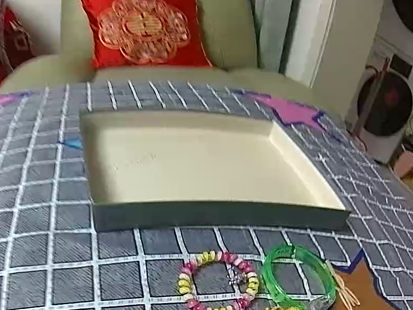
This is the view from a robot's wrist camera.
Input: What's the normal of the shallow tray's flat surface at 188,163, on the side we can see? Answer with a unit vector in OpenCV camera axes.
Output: (0.20, -0.84, -0.50)
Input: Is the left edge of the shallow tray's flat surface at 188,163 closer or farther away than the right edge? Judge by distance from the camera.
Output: closer
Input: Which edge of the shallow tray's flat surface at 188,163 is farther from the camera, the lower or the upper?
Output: upper
